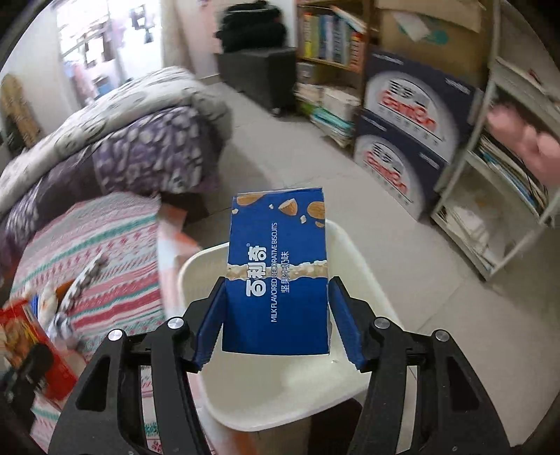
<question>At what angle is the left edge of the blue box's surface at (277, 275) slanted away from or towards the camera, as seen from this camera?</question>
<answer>6 degrees away from the camera.</answer>
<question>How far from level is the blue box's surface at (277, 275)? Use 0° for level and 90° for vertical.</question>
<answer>17 degrees.</answer>
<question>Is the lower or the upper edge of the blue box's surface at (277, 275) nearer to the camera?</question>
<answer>The lower edge.</answer>
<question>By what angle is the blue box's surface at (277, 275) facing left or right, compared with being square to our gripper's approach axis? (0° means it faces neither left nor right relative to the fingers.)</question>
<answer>7 degrees left.</answer>
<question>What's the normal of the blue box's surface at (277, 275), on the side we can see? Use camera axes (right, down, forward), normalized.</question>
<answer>(-0.09, -0.36, -0.93)</answer>
